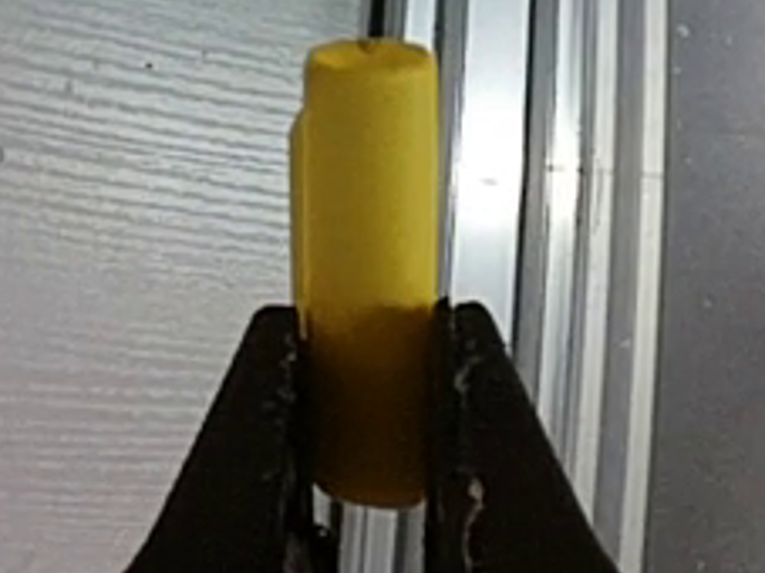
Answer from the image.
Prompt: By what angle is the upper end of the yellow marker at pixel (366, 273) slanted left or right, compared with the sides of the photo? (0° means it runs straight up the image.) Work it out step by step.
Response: Ends: upper (365, 42); lower (368, 504)
Result: 0 degrees.

